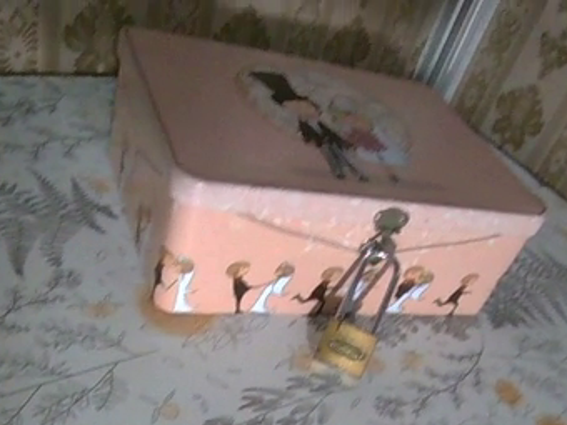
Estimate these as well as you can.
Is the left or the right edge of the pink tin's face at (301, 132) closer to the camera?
left
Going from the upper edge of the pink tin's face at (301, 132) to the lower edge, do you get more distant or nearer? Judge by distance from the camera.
nearer
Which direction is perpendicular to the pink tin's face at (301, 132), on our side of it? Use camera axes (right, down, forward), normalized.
[0.30, -0.81, -0.50]
